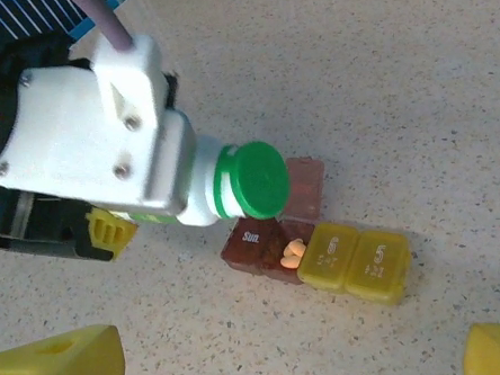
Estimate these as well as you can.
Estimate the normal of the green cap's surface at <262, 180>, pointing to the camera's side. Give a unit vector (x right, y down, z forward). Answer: [0.73, -0.14, -0.66]
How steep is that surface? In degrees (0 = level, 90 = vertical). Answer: 74°.
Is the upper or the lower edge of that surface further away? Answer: Upper.
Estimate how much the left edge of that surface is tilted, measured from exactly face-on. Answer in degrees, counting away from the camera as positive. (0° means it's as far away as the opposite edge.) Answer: -50
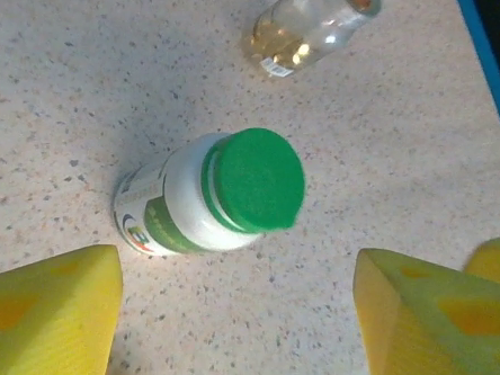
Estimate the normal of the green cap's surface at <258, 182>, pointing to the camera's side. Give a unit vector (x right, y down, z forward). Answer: [0.56, -0.16, -0.82]
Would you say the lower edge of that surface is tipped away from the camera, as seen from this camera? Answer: No.
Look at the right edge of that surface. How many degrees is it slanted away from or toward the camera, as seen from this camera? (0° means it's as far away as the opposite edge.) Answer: 35° away.
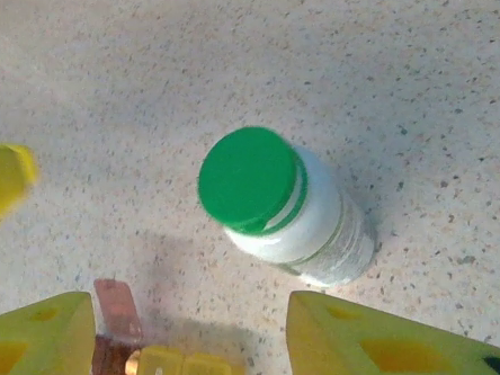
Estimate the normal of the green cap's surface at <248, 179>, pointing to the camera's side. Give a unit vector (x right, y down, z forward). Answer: [-0.44, -0.35, -0.83]
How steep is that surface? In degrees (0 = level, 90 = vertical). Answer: 1°.
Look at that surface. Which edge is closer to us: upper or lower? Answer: Lower.
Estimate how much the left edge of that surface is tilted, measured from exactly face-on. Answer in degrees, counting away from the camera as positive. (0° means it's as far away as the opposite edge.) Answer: 28
